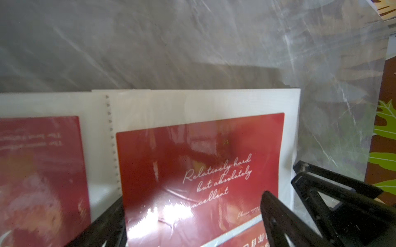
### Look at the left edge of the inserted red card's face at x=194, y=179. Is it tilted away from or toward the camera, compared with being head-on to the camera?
toward

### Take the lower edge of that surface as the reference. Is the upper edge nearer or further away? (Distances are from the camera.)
nearer

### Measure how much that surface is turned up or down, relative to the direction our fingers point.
up by 22 degrees

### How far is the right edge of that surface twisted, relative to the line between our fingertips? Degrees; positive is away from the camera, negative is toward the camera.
26

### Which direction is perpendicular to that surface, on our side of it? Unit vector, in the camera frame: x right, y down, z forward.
(0.44, 0.09, -0.89)

